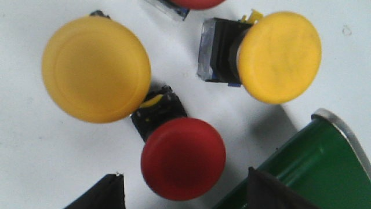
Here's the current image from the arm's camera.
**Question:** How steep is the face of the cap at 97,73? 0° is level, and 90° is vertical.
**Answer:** 2°

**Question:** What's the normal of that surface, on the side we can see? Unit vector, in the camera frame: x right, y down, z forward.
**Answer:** (0.23, 0.19, -0.95)

